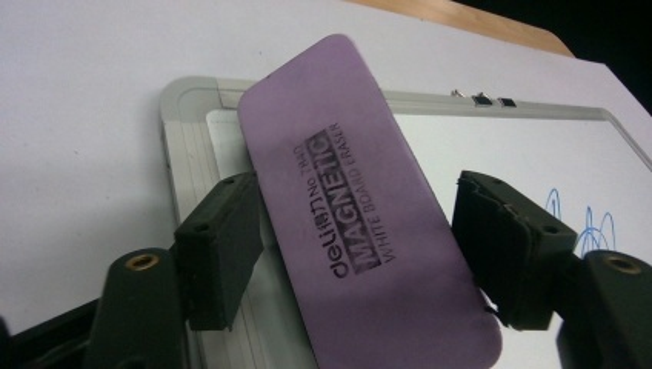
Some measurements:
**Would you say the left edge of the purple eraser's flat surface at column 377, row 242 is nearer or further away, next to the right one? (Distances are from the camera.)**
further away

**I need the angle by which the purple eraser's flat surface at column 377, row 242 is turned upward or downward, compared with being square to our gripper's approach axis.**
28 deg upward

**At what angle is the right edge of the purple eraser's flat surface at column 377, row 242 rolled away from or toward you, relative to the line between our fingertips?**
20 deg toward me

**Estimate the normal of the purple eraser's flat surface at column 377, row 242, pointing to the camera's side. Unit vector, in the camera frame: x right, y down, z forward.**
x=-0.35, y=-0.18, z=-0.92

